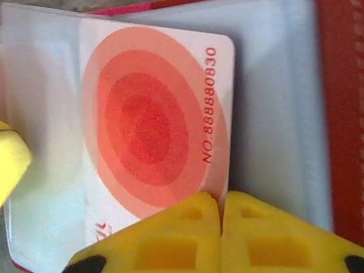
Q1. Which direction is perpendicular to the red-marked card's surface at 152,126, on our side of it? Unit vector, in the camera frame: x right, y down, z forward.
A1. x=-0.66, y=0.26, z=-0.71

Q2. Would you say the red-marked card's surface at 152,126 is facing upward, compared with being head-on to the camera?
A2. no

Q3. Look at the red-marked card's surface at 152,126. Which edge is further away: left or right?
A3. the left edge

